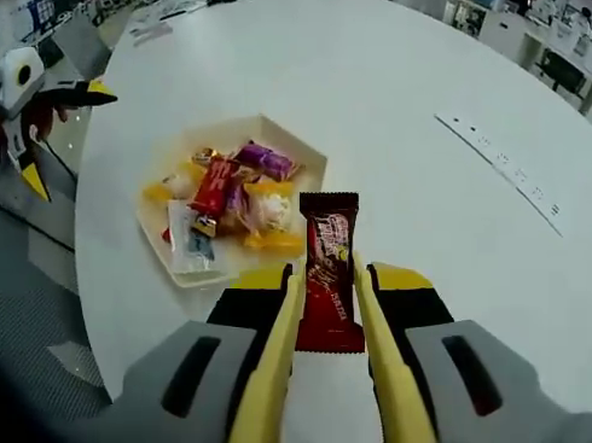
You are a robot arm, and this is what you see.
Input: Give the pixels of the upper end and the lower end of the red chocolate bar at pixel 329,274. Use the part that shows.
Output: 329,192 and 329,354
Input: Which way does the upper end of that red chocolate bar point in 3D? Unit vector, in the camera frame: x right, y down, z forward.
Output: [0.07, -0.91, 0.42]
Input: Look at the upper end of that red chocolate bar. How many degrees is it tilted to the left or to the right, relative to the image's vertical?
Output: 0°.
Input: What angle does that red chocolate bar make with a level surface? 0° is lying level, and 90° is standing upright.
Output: 3°.
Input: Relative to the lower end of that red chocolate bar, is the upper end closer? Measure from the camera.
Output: Nope.
